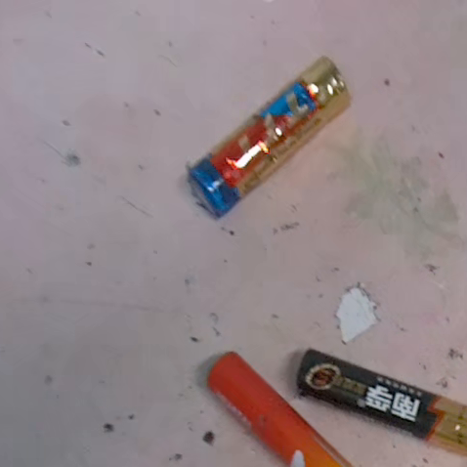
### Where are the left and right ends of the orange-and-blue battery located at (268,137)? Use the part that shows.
(200,199) and (340,72)

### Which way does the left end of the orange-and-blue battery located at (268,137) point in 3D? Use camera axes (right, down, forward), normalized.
[-0.75, 0.62, -0.22]

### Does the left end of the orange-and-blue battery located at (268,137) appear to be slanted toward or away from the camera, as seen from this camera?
toward

